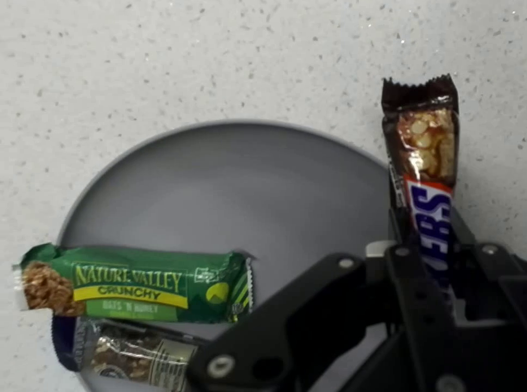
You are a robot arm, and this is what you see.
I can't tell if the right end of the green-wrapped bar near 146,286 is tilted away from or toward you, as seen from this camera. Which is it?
toward
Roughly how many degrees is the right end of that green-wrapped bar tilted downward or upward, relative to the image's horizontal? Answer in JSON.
{"direction": "down", "degrees": 4}
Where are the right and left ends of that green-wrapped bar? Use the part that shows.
254,293 and 10,278
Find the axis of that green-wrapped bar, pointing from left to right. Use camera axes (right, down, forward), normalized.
x=0.98, y=0.08, z=-0.16
